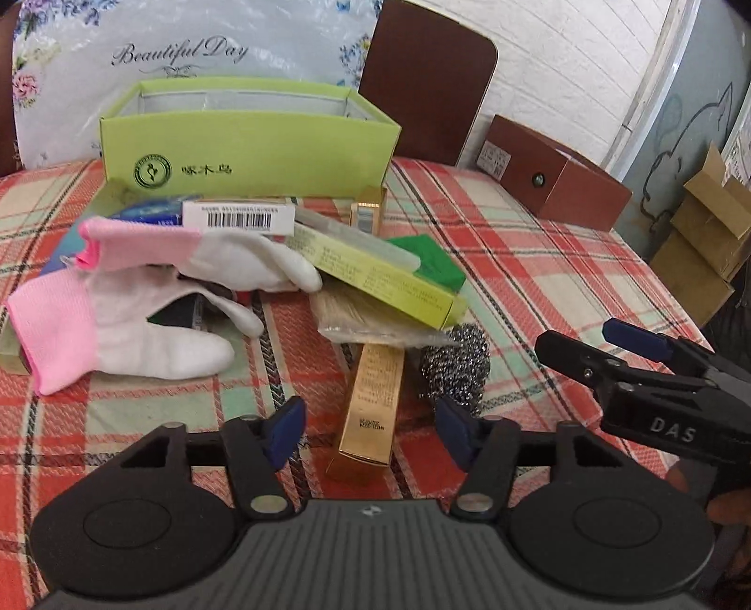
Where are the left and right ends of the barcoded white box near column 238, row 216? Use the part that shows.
column 181, row 214 and column 295, row 220
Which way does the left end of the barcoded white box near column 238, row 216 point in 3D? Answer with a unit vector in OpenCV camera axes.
x=-0.91, y=-0.03, z=-0.40
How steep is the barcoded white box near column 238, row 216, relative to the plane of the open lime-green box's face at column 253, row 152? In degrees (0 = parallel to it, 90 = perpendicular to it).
7 deg
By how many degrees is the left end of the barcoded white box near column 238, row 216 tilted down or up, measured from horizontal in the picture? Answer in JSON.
{"direction": "up", "degrees": 3}
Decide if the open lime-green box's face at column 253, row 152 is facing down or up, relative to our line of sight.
down
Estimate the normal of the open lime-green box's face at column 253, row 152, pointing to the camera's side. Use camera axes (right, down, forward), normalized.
x=0.35, y=0.75, z=-0.57
